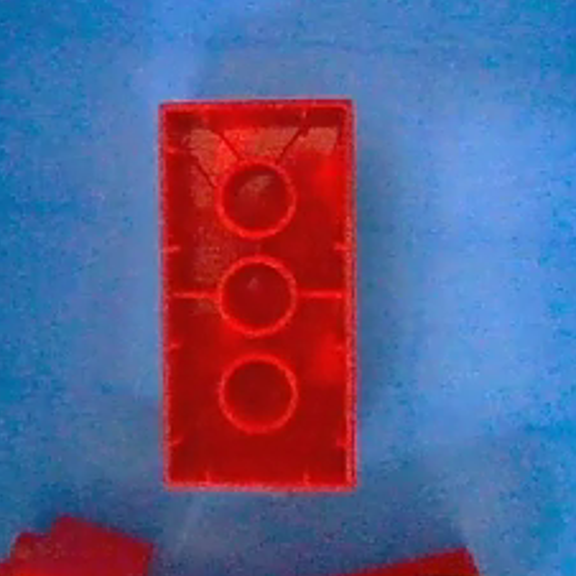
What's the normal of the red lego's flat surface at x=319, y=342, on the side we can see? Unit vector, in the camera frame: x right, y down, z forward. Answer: x=-0.03, y=0.03, z=-1.00
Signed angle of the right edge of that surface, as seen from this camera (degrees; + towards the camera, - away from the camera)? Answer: 0
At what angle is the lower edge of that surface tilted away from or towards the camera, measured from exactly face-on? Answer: Away by 5 degrees.
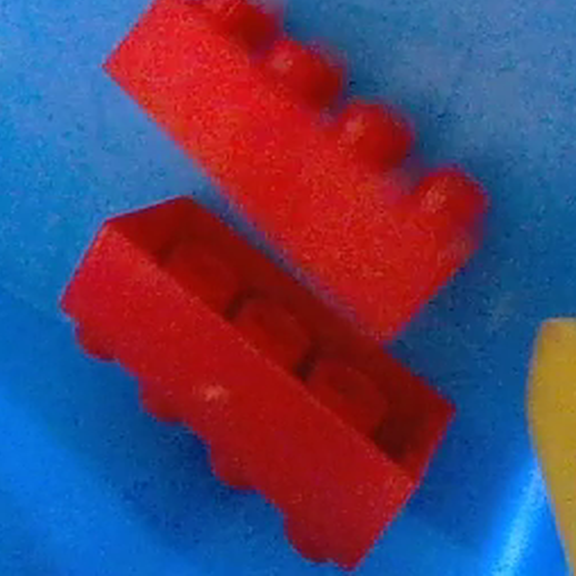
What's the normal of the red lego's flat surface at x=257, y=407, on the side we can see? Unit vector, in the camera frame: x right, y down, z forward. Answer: x=-0.36, y=0.19, z=-0.92
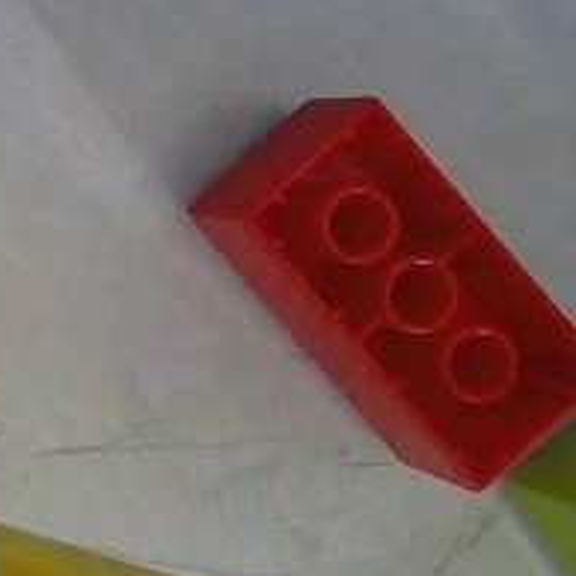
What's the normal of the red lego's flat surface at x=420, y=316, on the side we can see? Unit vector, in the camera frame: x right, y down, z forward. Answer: x=0.51, y=0.08, z=-0.86
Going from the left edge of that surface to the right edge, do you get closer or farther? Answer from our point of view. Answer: Farther.
